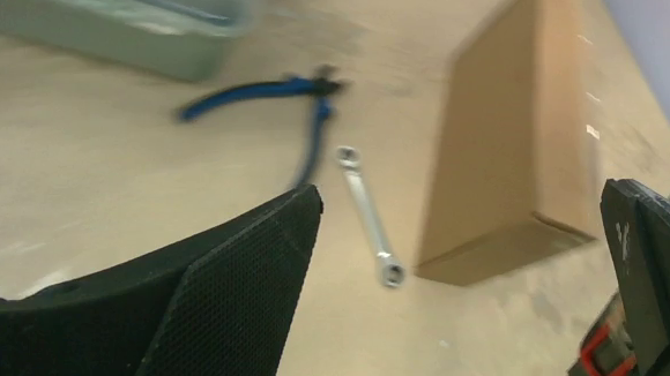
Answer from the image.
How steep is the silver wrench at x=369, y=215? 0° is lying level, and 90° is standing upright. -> 0 degrees
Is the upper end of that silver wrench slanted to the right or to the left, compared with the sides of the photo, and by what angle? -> 21 degrees to the left
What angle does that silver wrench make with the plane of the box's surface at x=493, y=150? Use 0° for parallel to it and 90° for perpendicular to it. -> 34 degrees
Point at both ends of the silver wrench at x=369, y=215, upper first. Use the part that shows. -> x=342, y=145 and x=397, y=287
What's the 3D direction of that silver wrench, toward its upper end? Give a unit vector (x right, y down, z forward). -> (-0.35, -0.91, 0.21)
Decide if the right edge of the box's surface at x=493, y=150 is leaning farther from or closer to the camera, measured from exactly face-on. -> Closer to the camera
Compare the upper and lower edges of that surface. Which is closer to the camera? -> The lower edge
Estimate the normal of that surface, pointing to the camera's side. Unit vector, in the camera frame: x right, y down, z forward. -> (-0.92, -0.31, -0.22)
